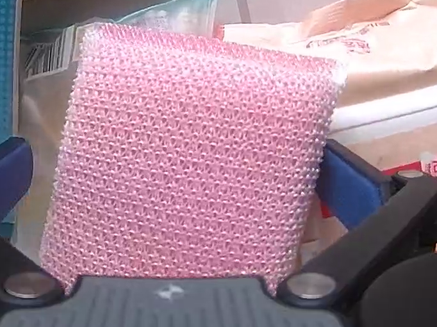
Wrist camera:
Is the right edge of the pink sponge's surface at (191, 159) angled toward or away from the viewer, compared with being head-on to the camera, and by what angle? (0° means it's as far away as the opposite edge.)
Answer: Toward the viewer by 7 degrees
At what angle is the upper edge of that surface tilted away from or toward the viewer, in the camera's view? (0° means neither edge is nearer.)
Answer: Toward the viewer by 6 degrees
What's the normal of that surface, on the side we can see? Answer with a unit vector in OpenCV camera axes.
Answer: [-0.07, 0.11, -0.99]
